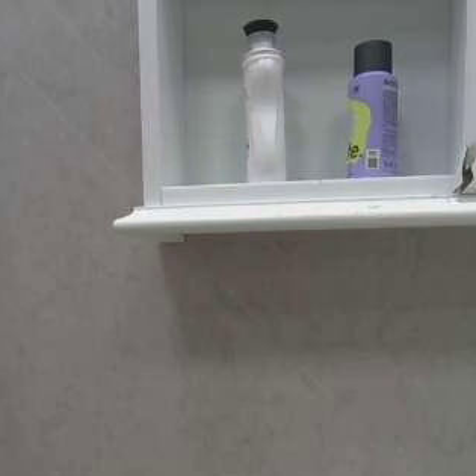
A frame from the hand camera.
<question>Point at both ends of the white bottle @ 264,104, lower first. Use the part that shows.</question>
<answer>267,181 and 261,20</answer>
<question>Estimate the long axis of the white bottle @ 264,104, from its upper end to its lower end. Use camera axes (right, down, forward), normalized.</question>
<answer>x=0.04, y=0.99, z=-0.14</answer>
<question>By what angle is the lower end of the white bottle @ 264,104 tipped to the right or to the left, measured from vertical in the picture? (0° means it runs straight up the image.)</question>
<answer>right by 2°</answer>
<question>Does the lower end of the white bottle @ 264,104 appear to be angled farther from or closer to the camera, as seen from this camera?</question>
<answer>closer</answer>
